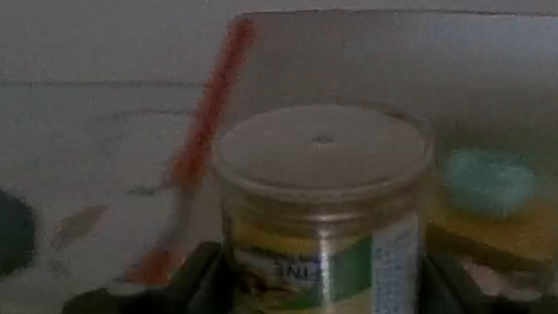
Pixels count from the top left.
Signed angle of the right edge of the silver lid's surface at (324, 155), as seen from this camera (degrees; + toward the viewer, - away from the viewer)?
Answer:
4
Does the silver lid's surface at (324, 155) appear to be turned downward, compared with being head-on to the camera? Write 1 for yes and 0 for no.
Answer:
0
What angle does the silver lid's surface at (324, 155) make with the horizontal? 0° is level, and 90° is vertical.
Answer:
29°.
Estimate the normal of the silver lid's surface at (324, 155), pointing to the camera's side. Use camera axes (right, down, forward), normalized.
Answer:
[-0.06, -0.88, -0.47]
